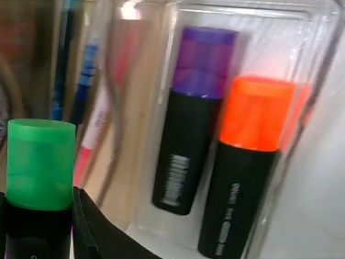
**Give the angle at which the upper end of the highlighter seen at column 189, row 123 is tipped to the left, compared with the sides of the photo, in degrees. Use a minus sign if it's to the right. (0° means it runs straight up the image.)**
-13

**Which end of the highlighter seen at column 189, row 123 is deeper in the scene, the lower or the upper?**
Lower.

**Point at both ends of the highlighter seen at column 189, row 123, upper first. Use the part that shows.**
column 211, row 27 and column 168, row 212

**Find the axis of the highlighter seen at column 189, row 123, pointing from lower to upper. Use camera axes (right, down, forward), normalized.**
[0.18, -0.91, -0.37]

